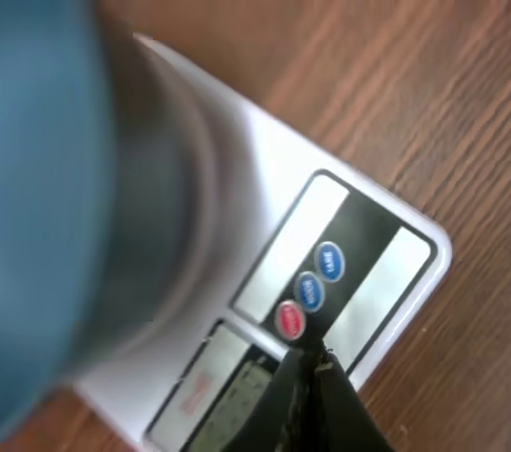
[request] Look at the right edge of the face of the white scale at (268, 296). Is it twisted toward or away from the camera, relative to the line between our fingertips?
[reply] Toward the camera
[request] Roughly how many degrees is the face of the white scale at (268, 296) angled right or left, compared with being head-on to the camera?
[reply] 18 deg left
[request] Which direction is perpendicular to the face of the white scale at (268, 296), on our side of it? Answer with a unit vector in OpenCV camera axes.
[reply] x=-0.33, y=0.04, z=-0.94
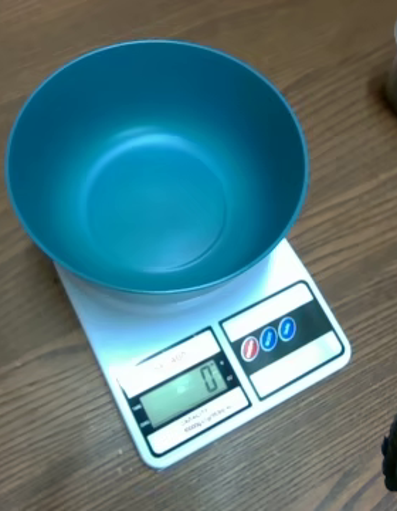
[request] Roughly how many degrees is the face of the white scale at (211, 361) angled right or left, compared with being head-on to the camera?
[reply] 9 deg right
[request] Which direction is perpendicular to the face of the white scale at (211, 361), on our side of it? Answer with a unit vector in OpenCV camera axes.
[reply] x=0.12, y=-0.32, z=-0.94
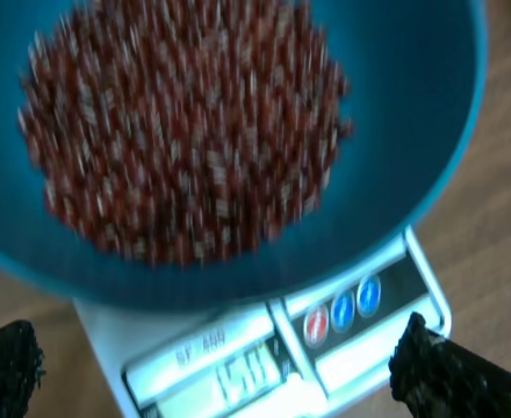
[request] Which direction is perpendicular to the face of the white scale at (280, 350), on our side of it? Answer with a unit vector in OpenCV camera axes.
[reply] x=0.21, y=-0.11, z=-0.97
